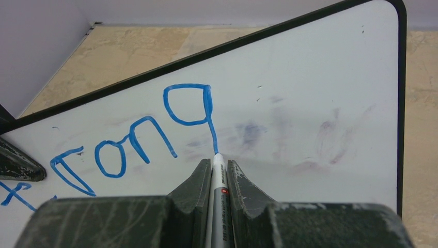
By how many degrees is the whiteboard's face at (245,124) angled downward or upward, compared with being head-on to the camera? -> 22 deg down
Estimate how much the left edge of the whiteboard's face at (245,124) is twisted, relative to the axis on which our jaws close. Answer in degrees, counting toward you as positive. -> 4
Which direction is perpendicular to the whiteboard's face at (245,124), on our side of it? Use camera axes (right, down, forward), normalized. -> (0.05, 0.36, -0.93)
